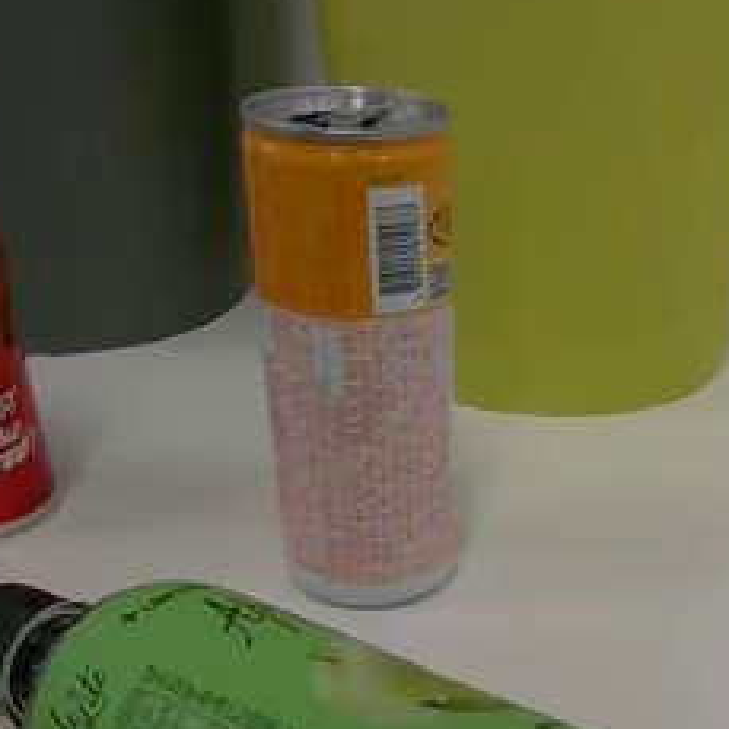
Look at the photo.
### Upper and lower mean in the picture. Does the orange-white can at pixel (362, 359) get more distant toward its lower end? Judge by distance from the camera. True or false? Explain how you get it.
Ends: lower (377, 604); upper (345, 87)
Axis, upper to lower (right, down, forward): (0.04, 0.92, 0.38)
Result: true

